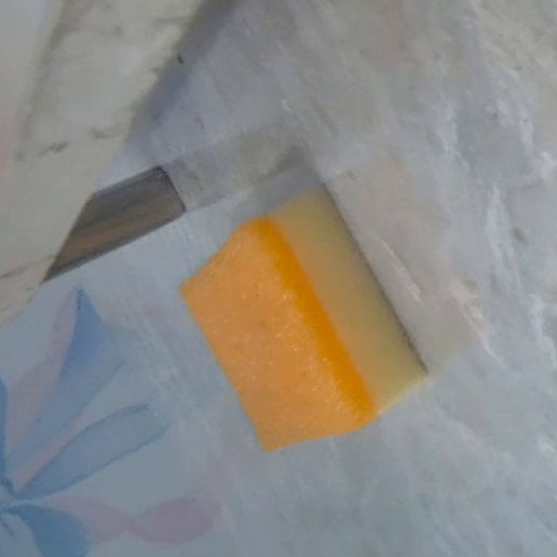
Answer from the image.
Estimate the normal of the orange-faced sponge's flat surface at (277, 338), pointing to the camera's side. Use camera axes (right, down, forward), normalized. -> (-0.85, 0.47, -0.22)
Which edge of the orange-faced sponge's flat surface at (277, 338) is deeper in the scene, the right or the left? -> left
